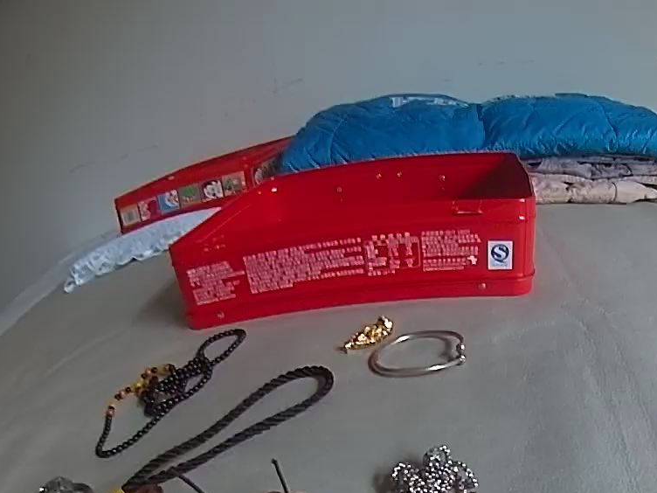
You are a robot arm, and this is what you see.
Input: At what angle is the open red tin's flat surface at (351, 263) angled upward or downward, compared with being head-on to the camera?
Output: 18 degrees down
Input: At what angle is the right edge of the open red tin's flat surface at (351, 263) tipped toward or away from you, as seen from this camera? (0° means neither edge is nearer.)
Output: 11 degrees toward
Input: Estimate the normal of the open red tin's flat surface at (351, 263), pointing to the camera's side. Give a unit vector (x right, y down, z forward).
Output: x=-0.23, y=0.28, z=-0.93
